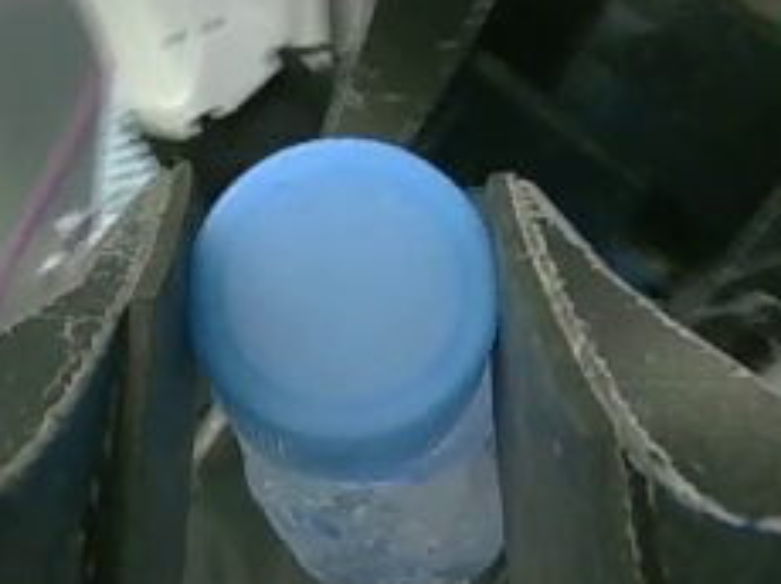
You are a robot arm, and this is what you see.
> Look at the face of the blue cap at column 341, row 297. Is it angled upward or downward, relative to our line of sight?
Upward
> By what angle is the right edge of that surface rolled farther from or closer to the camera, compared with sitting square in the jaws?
0 deg
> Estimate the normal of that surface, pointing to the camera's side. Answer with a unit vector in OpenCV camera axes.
[0.02, -0.36, -0.93]
